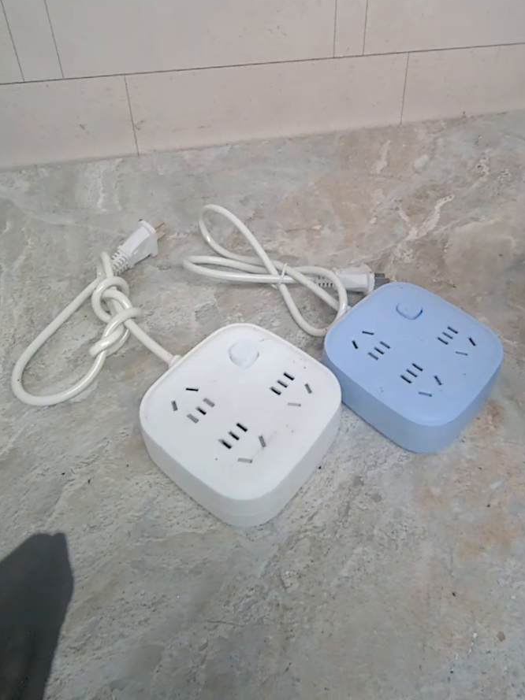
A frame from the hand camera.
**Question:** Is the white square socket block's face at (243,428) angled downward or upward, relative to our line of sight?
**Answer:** Up.

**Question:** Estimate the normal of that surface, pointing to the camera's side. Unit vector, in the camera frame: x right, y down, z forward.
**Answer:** [-0.03, -0.67, -0.74]

